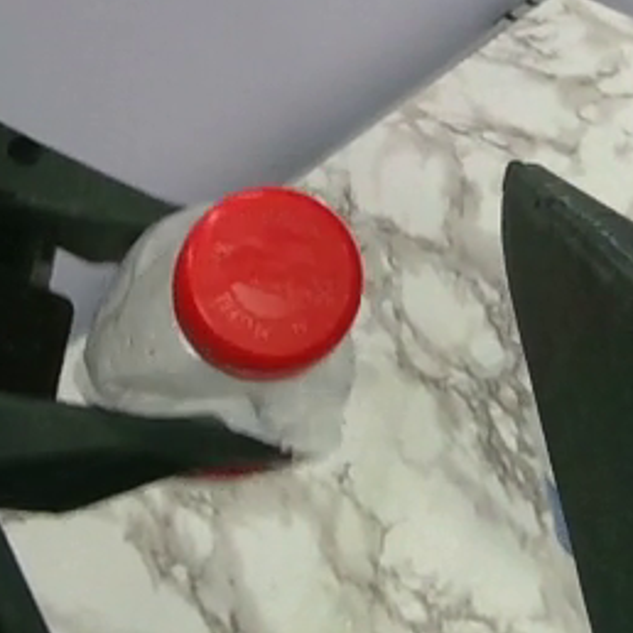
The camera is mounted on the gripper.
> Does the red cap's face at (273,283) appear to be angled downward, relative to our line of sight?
No.
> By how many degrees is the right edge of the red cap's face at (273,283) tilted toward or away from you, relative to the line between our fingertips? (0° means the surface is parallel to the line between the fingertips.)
1° toward me.
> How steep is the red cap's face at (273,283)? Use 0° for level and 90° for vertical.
25°.
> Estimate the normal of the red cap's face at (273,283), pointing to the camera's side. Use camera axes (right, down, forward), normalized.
(0.01, -0.26, -0.97)
